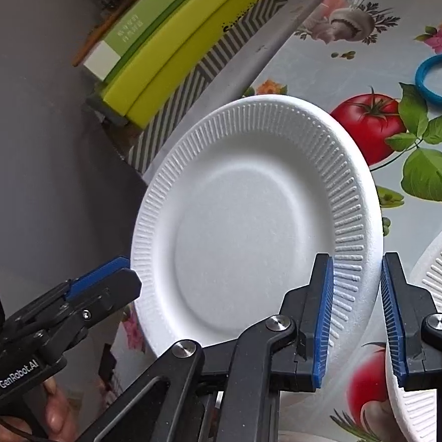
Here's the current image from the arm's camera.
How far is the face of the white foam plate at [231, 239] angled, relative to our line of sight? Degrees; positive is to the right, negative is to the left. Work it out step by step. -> Normal (right, down, forward): [-0.66, -0.22, -0.72]
Result: -40
